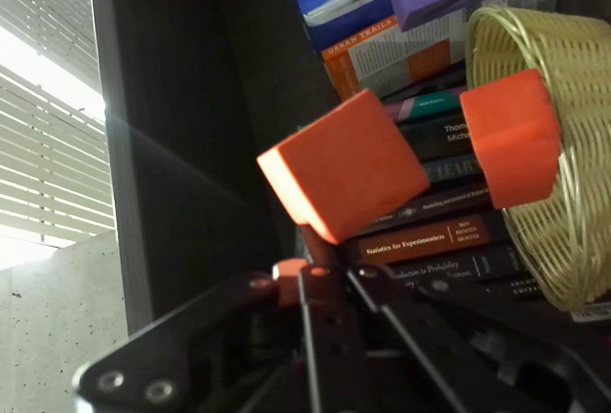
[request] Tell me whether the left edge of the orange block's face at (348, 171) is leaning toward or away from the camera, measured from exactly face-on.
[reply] Toward.
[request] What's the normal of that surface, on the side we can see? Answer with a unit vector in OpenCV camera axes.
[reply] (0.15, -0.08, -0.99)
